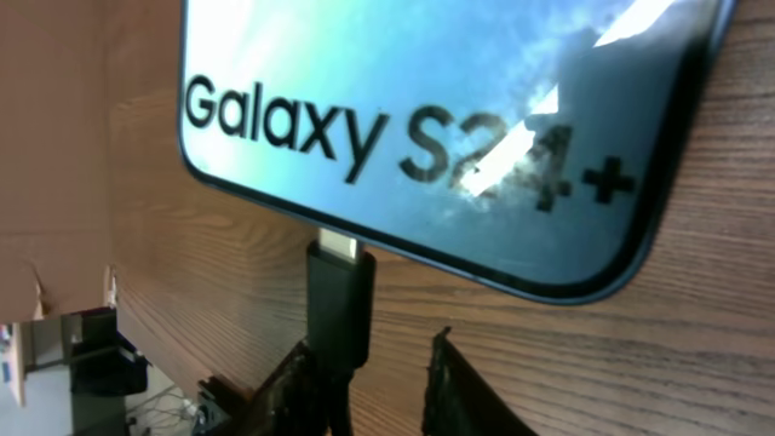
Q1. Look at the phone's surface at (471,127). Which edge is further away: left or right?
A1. left

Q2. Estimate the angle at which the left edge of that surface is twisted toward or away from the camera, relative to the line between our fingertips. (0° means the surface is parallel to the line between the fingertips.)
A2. away by 27 deg

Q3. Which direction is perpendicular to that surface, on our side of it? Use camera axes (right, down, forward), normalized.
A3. (-0.45, 0.15, -0.88)

